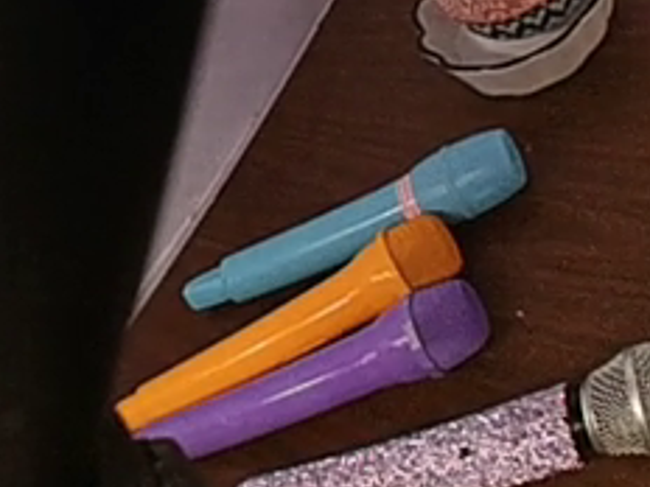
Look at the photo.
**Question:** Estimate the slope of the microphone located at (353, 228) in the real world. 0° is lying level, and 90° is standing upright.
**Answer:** 4°

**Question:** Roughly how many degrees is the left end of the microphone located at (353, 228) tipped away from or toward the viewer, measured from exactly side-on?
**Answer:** Away by 23°

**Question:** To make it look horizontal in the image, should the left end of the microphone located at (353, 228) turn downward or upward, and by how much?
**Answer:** Turn it up by 24°

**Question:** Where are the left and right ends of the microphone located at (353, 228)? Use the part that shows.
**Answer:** (184, 299) and (518, 148)

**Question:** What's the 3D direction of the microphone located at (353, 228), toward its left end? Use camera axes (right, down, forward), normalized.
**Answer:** [-0.84, 0.35, 0.41]

